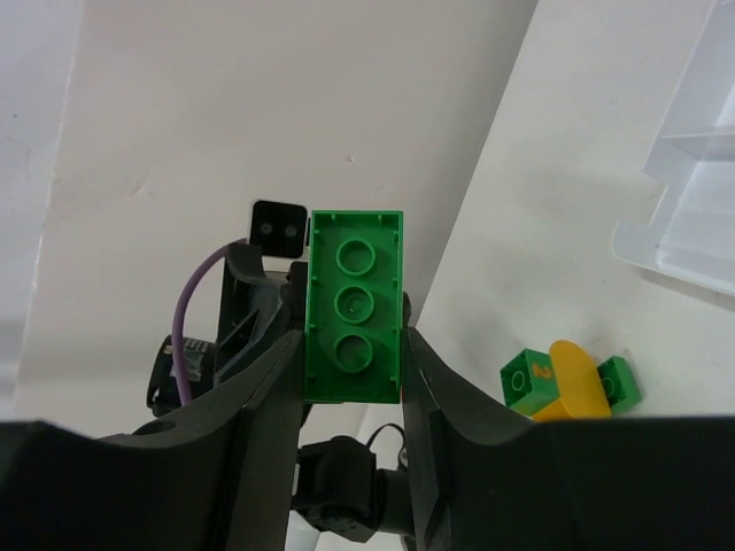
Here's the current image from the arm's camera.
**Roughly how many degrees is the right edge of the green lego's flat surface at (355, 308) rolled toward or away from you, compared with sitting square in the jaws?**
2 degrees toward me

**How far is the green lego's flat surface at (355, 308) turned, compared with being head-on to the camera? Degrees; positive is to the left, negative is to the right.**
4

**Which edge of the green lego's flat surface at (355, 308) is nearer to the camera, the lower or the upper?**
the lower edge

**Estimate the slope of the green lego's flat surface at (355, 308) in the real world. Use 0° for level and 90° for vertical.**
71 degrees

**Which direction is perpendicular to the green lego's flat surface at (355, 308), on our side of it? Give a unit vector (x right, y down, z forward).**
x=-0.05, y=-0.25, z=-0.97

